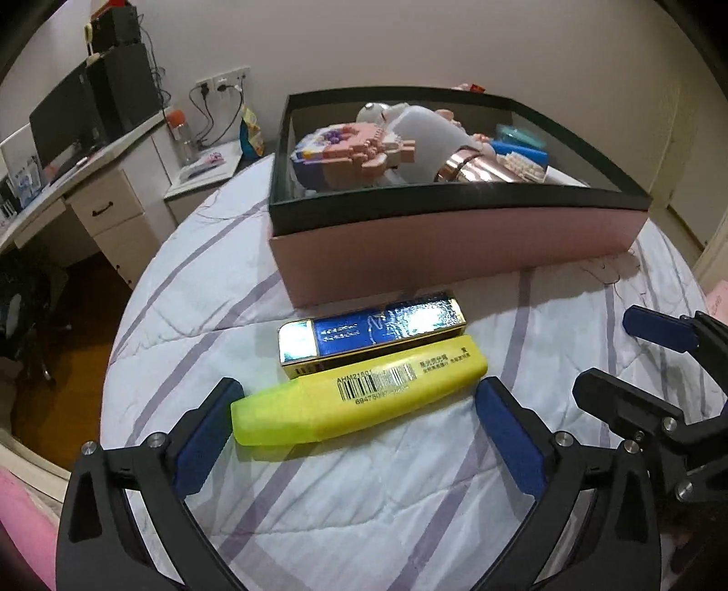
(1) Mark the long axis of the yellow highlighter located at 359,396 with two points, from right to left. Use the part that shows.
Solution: 482,350 and 232,428
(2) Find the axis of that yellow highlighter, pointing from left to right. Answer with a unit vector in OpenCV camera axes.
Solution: [0.94, -0.24, 0.24]
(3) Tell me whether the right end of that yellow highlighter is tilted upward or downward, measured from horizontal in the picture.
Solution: Up.
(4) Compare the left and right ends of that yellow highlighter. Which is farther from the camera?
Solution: Right.
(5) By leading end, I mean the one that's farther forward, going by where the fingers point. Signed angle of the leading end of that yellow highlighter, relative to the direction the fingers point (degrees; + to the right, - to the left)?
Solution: 75
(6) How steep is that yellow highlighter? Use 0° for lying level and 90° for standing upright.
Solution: 3 deg.
